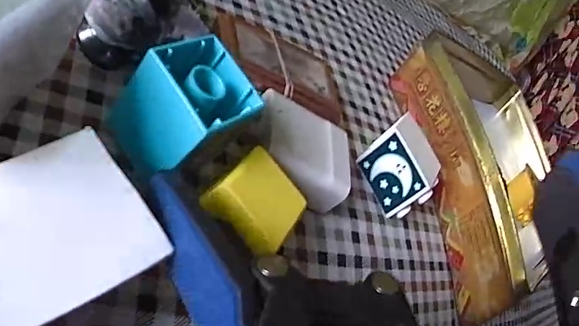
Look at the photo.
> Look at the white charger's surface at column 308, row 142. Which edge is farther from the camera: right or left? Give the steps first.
Normal (right, down, forward): [0.62, -0.47, -0.62]
Result: the right edge
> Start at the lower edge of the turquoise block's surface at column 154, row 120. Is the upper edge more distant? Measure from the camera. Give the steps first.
Normal (right, down, forward): [-0.50, 0.36, -0.79]
Result: no
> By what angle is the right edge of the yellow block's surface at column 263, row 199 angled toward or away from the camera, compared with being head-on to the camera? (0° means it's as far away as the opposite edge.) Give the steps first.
Normal (right, down, forward): [0.62, -0.47, -0.63]
Result: away from the camera by 40°
